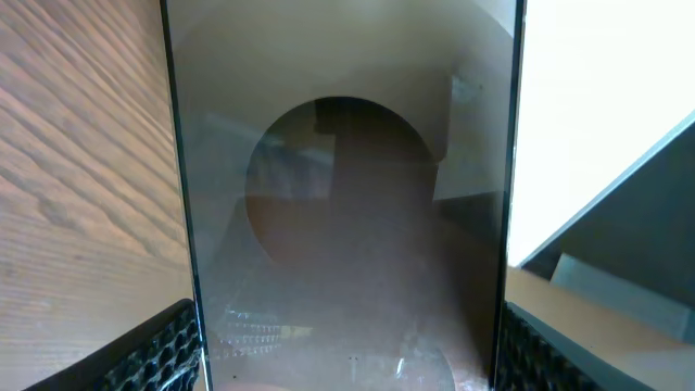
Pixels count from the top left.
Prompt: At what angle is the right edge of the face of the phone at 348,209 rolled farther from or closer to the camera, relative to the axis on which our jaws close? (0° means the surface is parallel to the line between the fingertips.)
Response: 0 deg

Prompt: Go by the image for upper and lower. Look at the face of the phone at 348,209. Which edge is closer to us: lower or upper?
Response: the upper edge

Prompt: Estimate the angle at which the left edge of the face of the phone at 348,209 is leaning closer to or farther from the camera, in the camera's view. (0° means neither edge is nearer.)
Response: 1 deg farther from the camera

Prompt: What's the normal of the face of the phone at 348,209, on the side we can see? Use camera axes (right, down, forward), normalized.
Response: x=-0.01, y=0.22, z=-0.98

